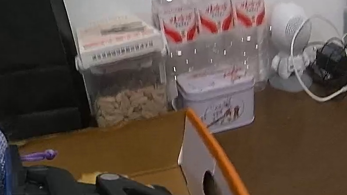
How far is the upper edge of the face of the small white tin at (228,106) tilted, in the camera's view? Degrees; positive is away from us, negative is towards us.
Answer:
-22
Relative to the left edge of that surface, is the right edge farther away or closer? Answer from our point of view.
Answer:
Farther away
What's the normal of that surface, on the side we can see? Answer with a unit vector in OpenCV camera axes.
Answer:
(0.27, 0.31, -0.91)
